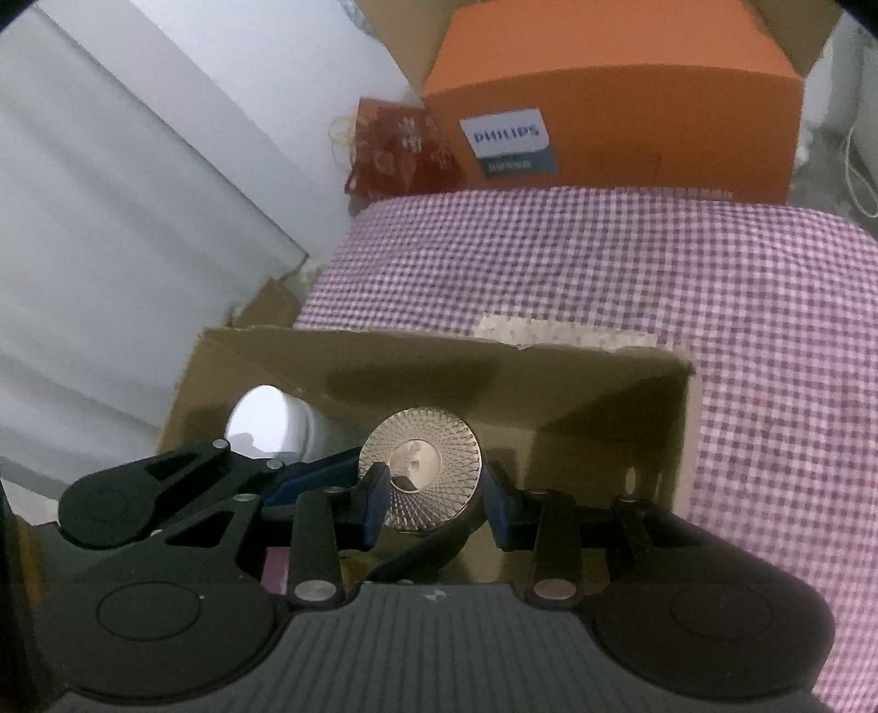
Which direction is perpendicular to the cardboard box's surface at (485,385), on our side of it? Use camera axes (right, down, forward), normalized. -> x=-0.30, y=0.88, z=-0.37
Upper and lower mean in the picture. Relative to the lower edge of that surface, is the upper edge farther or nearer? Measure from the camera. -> nearer
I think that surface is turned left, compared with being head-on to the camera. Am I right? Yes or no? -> yes
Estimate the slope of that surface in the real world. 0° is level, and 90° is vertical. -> 85°
